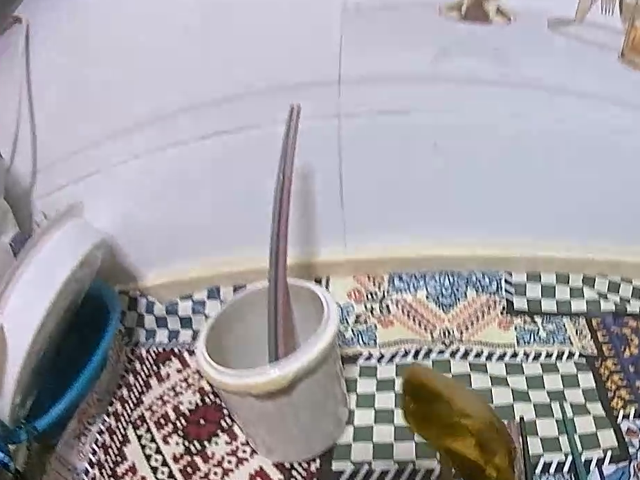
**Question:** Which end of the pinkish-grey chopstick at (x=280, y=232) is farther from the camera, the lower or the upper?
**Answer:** upper

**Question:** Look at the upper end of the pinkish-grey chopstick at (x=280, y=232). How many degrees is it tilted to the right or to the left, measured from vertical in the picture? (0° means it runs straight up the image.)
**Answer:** 3 deg right

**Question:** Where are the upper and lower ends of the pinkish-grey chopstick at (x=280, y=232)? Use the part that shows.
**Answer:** (x=295, y=104) and (x=280, y=361)

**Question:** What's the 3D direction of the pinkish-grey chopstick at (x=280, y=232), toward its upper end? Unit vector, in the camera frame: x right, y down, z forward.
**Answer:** x=0.01, y=-0.98, z=0.18

